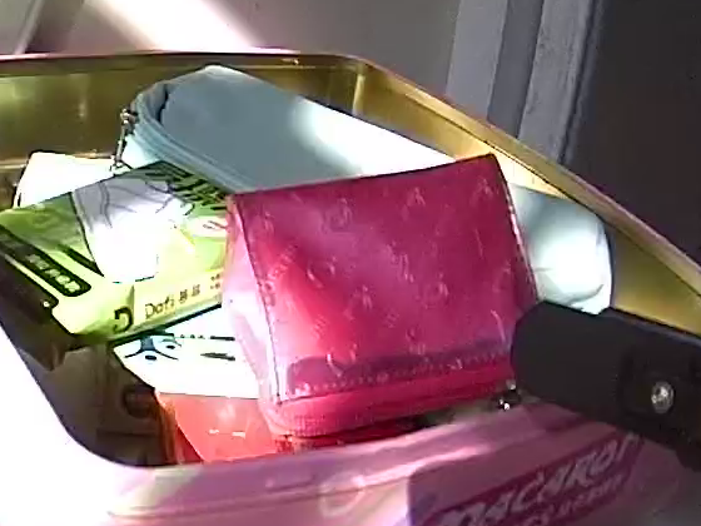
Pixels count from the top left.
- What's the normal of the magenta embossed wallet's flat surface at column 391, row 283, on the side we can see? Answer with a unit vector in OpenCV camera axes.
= (0.28, -0.30, -0.91)
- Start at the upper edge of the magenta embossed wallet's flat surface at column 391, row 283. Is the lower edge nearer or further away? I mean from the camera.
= Nearer.
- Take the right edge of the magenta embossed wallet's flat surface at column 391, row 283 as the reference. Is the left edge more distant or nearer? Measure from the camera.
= Nearer.
